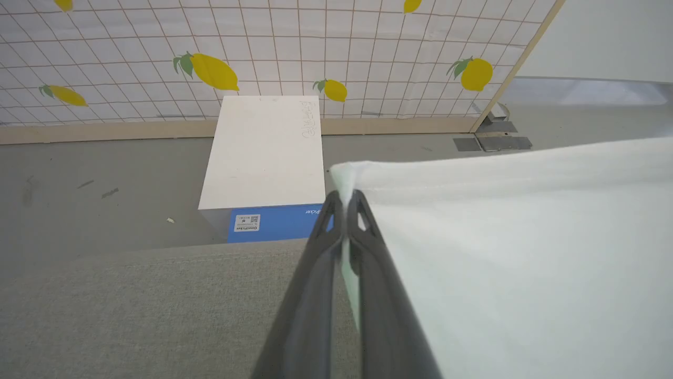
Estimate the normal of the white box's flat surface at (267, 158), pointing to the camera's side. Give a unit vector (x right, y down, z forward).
(0.06, -0.50, -0.86)
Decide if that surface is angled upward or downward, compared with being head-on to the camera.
up
